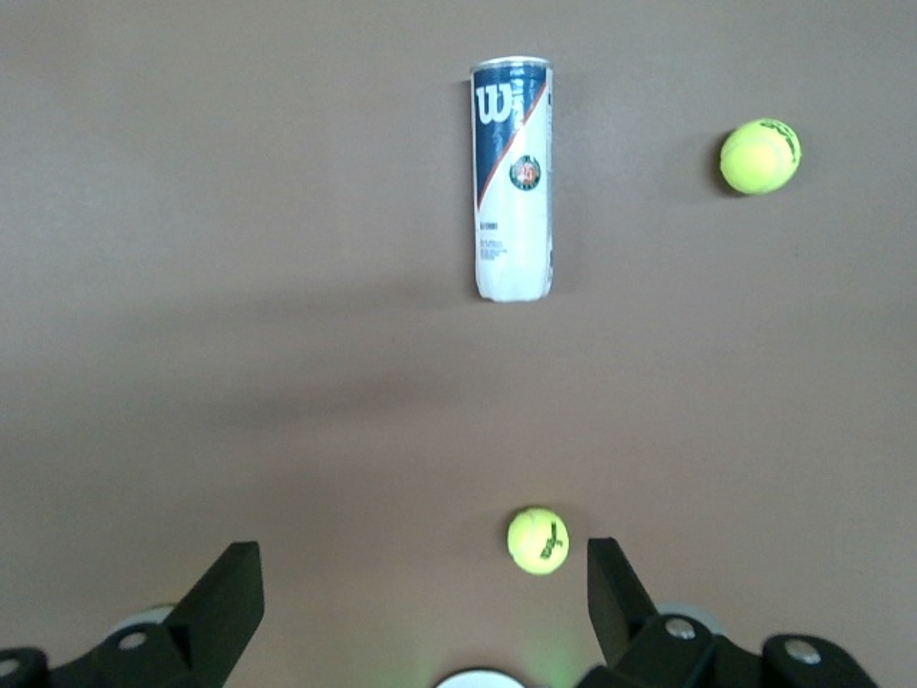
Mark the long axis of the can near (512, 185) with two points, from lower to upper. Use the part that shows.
(513, 301) and (512, 57)
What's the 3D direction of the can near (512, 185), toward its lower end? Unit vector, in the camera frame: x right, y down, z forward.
[0.03, 0.97, 0.25]
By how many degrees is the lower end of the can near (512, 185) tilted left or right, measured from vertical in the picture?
0 degrees
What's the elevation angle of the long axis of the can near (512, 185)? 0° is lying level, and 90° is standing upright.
0 degrees
